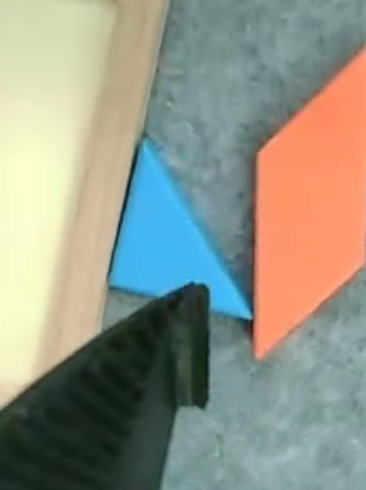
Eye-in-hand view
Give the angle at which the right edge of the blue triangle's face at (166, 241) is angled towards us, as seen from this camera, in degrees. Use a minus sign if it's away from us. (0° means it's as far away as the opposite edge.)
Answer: 8
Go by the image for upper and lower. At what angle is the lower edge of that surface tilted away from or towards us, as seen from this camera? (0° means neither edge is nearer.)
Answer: away by 12 deg
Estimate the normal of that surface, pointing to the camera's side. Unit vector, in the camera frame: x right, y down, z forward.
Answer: (-0.11, 0.21, -0.97)
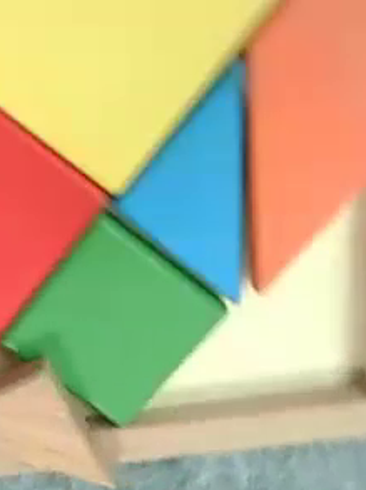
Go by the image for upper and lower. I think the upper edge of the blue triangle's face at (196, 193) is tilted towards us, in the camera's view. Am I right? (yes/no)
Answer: yes
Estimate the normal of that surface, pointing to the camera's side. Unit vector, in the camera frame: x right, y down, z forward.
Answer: (0.13, 0.26, -0.96)
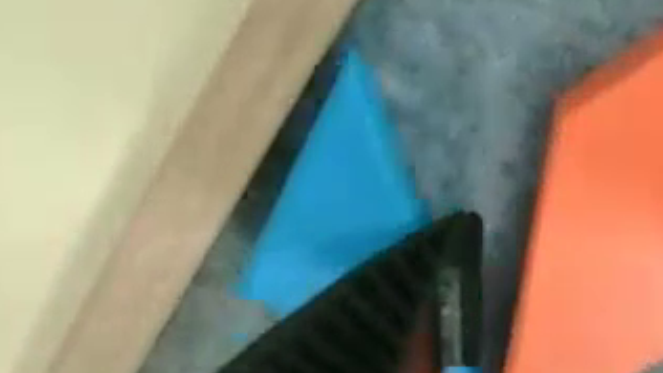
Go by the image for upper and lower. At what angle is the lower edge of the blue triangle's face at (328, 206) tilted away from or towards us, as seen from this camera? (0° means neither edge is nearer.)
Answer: away by 26 deg
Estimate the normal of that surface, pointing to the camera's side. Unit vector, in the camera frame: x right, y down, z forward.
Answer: (-0.19, 0.41, -0.89)
